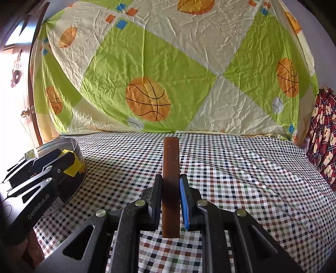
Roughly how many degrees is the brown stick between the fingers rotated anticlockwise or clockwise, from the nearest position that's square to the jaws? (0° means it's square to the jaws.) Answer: 0°
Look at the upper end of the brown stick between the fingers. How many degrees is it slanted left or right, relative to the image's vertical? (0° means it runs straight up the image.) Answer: 0°
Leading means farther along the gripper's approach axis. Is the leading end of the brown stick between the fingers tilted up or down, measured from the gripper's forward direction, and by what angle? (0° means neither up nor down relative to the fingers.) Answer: up by 49°
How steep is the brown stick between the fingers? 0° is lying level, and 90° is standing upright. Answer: 38°
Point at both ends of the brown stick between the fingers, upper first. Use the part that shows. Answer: (170, 137) and (171, 237)
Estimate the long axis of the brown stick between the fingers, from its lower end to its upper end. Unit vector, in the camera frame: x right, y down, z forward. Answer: [0.00, -0.87, 0.49]
